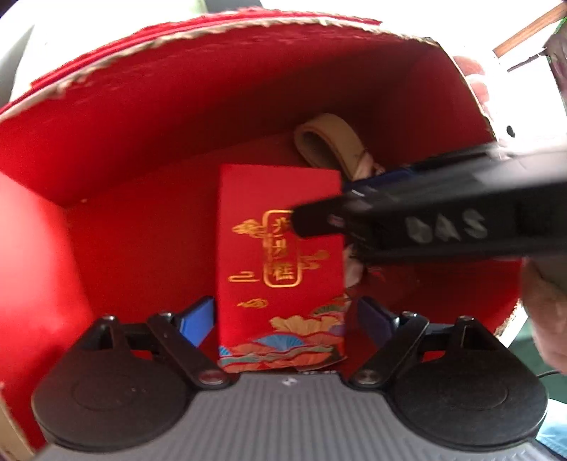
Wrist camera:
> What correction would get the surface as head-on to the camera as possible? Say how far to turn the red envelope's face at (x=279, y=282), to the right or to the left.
Turn it left by 14 degrees.
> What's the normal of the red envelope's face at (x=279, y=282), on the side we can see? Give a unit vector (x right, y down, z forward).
[0.25, -0.16, -0.95]
